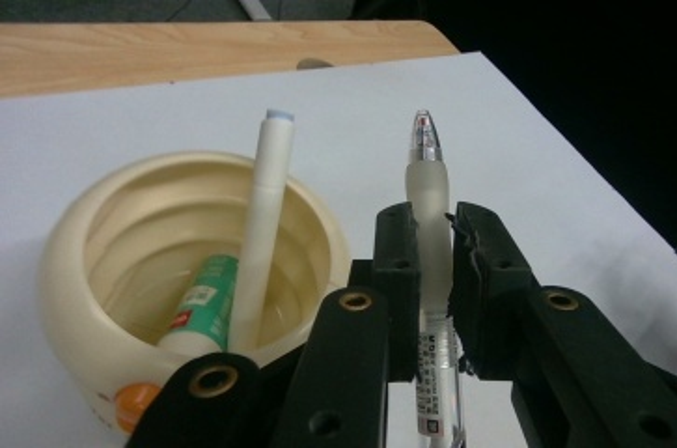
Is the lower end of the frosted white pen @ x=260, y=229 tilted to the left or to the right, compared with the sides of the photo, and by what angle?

10° to the left

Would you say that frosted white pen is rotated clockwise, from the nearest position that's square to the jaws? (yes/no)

Yes

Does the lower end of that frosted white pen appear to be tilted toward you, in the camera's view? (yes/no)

No

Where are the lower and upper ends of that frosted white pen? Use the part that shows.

x=239, y=352 and x=281, y=111

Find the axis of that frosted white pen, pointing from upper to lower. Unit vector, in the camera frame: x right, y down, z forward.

x=-0.21, y=0.93, z=0.30

